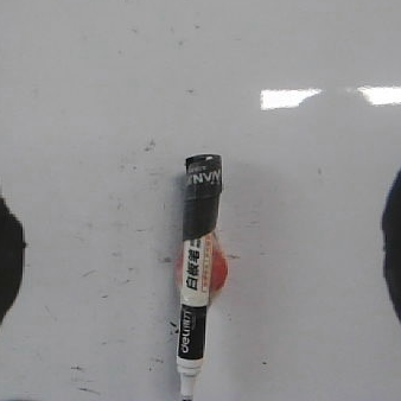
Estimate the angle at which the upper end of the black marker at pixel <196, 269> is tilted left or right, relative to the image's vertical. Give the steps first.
Ends: upper <206, 154>; lower <185, 400>
Result: Right by 5 degrees
